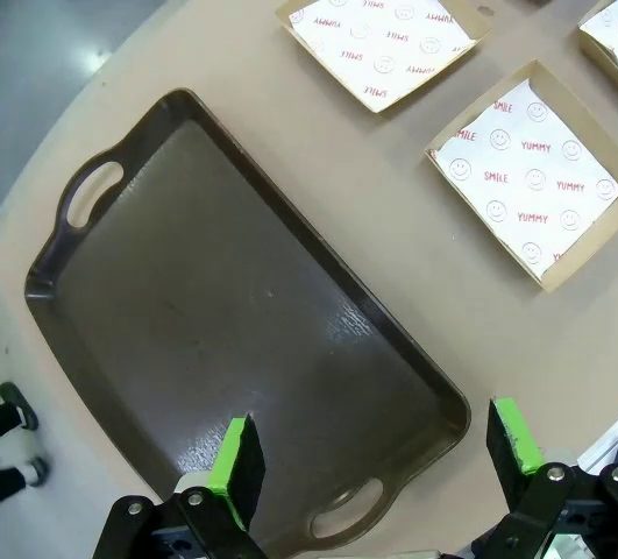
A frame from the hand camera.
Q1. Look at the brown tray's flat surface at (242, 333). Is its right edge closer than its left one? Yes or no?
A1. Yes.

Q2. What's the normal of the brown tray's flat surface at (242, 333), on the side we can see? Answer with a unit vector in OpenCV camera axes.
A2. x=-0.22, y=0.00, z=-0.97

